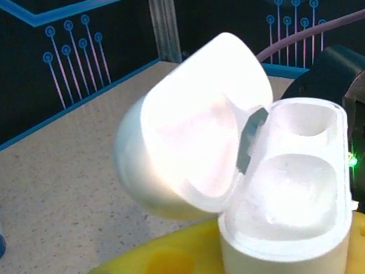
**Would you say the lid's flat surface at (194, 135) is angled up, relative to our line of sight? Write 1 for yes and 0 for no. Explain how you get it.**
Normal (right, down, forward): (0.72, -0.46, -0.52)
Result: 1

